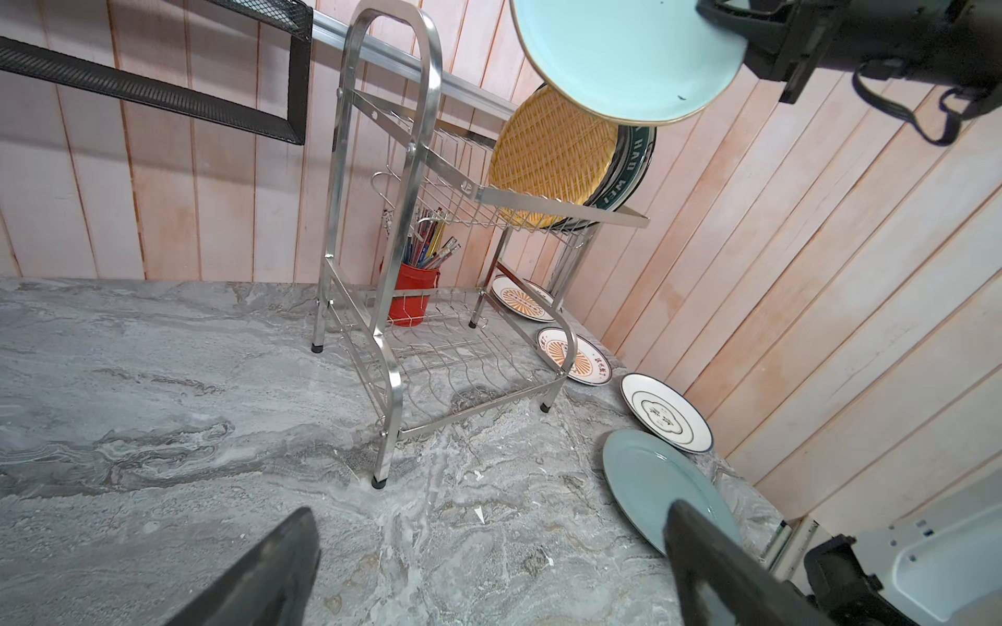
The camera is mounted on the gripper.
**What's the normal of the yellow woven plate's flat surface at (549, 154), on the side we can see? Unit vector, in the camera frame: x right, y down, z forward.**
(-0.57, -0.15, -0.81)

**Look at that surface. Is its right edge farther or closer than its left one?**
Closer

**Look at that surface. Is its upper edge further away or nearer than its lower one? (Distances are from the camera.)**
Further away

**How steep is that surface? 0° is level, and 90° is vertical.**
73 degrees

